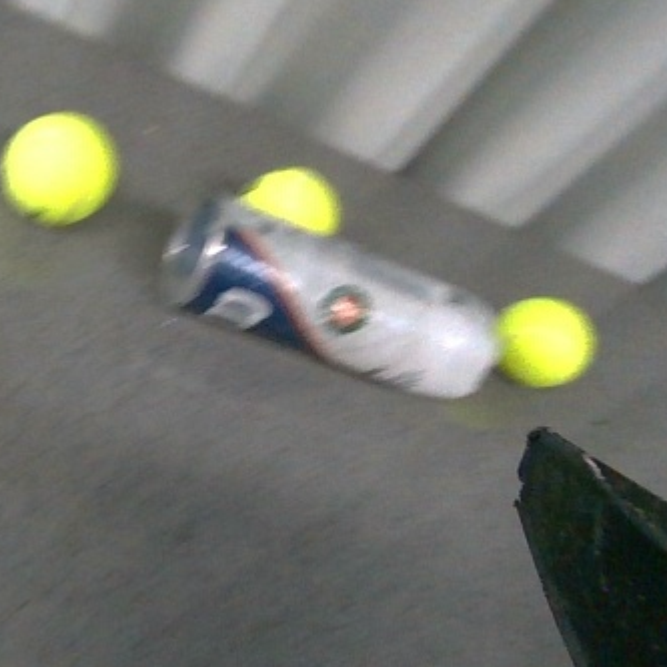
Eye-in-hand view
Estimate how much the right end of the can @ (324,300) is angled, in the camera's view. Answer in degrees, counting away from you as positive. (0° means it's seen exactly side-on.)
30
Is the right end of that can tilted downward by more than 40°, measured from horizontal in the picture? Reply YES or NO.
NO
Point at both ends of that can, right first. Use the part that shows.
(494,365) and (168,241)
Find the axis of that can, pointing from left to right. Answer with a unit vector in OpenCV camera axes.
(0.81, 0.30, 0.50)
